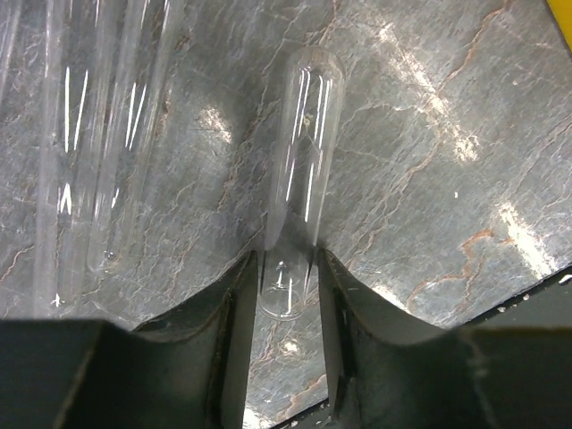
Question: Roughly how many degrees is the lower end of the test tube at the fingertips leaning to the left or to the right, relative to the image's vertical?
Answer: 9° to the left

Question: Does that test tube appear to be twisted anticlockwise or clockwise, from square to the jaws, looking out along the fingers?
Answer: clockwise

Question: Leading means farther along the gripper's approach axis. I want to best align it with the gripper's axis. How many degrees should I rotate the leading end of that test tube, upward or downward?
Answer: turn it 65° downward

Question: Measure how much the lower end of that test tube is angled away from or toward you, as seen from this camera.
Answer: 24° away from me

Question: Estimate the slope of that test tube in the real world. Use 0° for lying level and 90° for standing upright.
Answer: 0°

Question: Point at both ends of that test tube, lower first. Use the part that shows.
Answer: (278,319) and (322,47)

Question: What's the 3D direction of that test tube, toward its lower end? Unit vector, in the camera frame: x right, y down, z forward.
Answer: x=-0.13, y=0.89, z=0.43

